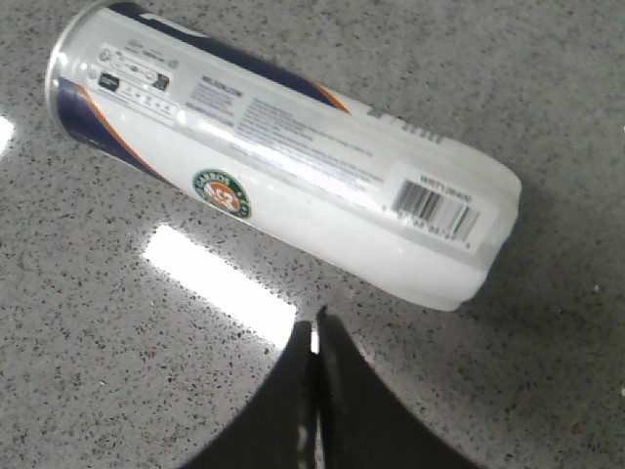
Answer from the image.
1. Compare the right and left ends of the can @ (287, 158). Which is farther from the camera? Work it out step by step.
Ends: right (498, 256); left (53, 49)
Axis, left to right (right, down, forward): [0.89, 0.43, -0.13]
Result: The left end
